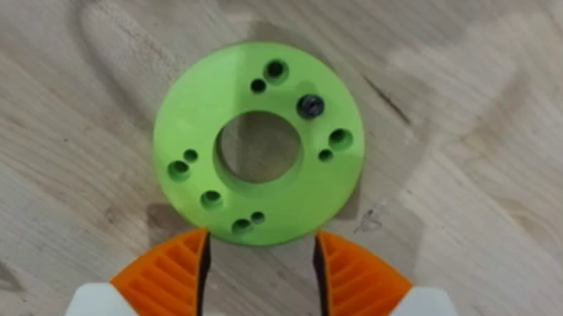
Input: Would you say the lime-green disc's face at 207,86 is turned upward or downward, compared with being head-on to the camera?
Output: downward
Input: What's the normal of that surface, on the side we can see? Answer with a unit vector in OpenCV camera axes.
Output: [0.11, 0.35, -0.93]
